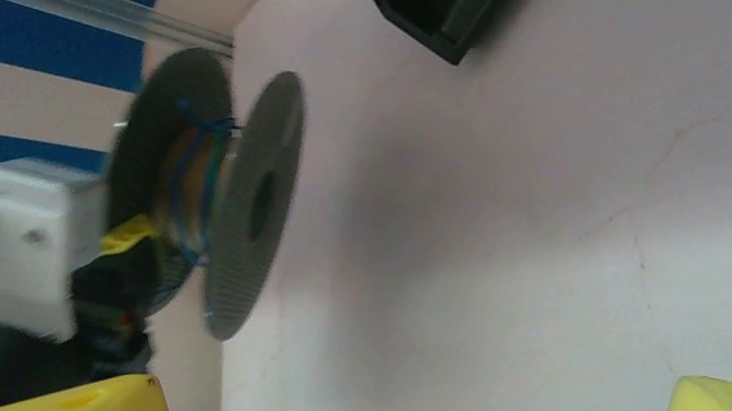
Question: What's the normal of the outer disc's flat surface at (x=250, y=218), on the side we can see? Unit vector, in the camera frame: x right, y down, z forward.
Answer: x=0.96, y=0.24, z=-0.11

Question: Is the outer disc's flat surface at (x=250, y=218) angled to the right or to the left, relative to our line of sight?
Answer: Right.

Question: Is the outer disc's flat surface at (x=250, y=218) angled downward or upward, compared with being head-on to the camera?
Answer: Down.

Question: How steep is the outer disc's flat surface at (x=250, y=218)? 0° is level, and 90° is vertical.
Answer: 40°.

